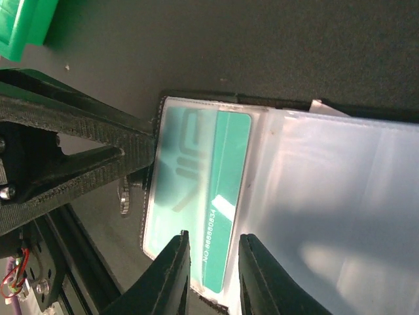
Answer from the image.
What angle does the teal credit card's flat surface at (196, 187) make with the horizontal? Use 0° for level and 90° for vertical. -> 1 deg.
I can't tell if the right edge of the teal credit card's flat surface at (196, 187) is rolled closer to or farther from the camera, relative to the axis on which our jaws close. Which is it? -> Closer.
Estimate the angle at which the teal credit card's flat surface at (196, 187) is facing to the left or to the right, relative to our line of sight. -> 42 deg left.
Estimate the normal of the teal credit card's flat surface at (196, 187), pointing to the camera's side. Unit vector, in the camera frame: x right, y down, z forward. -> x=-0.64, y=-0.01, z=-0.77
